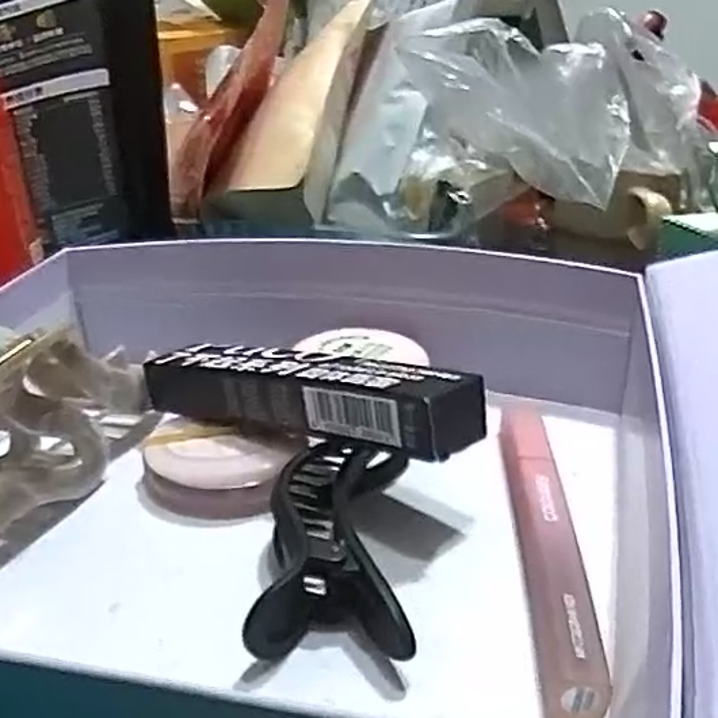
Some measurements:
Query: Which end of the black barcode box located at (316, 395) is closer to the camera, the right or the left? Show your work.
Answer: Ends: right (486, 426); left (144, 375)
Axis, left to right (right, down, forward): x=0.76, y=0.08, z=-0.64
Result: right
